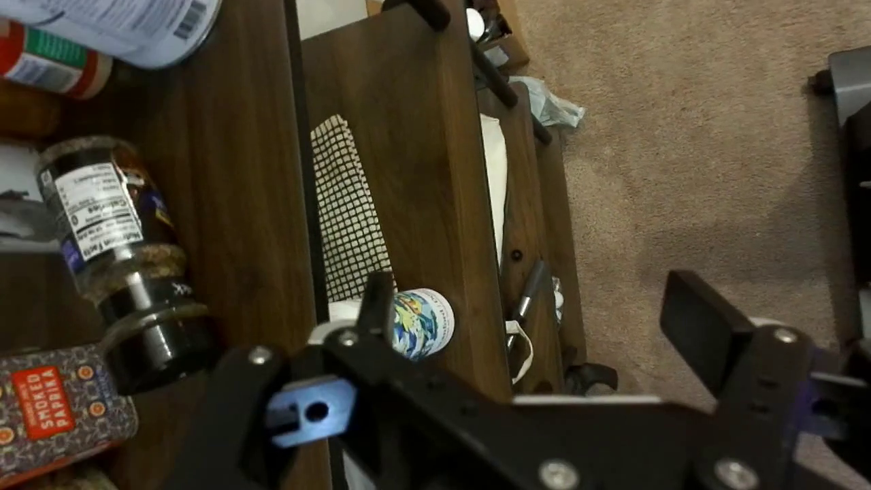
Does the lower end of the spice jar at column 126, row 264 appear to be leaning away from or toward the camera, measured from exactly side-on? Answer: toward
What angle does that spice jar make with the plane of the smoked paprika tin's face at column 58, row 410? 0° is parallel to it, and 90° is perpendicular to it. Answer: 1°
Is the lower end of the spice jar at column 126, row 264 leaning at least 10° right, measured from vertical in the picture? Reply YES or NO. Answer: YES
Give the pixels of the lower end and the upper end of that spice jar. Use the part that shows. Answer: column 175, row 380 and column 73, row 139
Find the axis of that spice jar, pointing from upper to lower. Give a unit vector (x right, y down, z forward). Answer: x=0.46, y=0.87, z=-0.16
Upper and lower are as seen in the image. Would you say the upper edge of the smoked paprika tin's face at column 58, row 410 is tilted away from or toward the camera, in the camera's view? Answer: away
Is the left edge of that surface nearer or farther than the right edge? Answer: nearer
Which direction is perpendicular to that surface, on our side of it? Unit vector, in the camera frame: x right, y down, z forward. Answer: x=0.82, y=-0.47, z=-0.32
